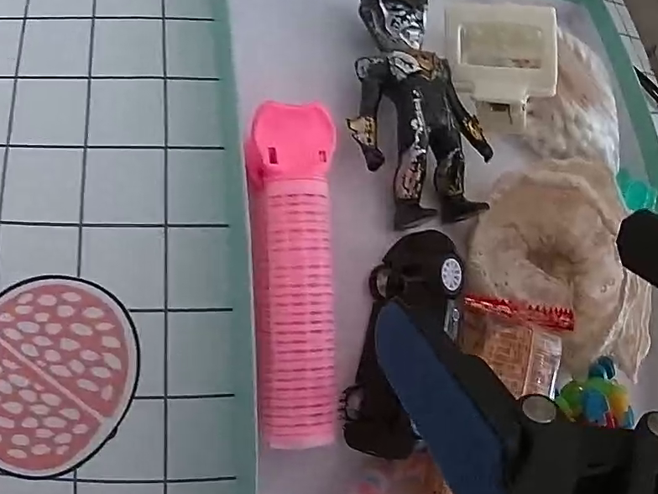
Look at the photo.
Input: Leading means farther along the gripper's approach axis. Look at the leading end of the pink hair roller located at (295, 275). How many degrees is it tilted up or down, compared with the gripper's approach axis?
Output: 55 degrees up
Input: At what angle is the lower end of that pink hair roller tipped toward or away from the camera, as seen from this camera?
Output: 7 degrees toward
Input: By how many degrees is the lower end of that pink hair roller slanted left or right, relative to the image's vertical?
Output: 2 degrees right
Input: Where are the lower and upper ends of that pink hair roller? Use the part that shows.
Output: (296, 449) and (283, 99)
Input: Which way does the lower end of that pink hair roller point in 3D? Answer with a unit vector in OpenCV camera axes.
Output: (0.07, 0.99, -0.15)
